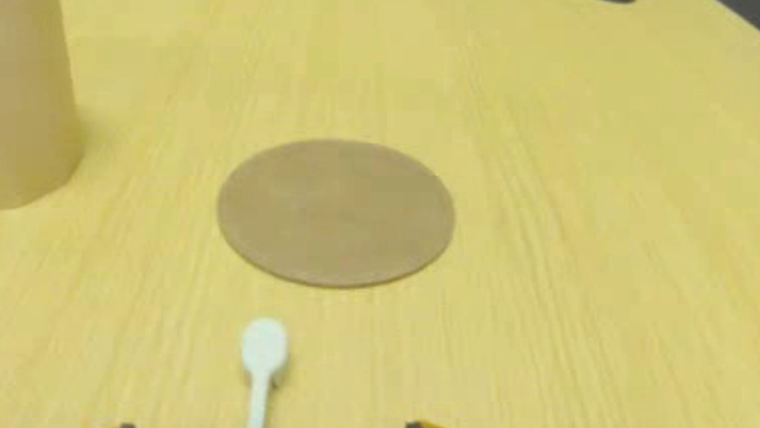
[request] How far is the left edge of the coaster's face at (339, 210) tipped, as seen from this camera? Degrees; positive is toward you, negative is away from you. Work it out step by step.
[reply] Normal (right, down, forward): (0.10, -0.76, -0.64)
Result: 5
